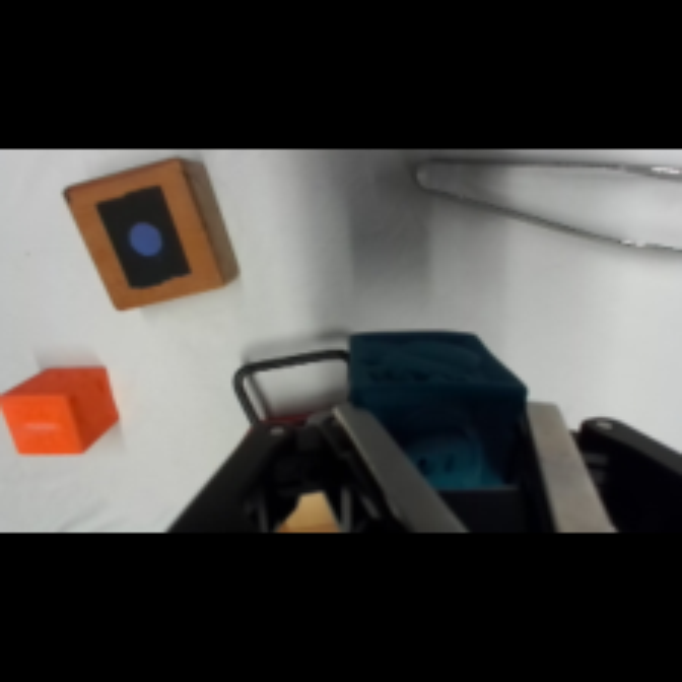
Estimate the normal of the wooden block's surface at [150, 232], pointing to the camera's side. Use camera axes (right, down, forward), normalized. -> x=-0.03, y=0.34, z=-0.94
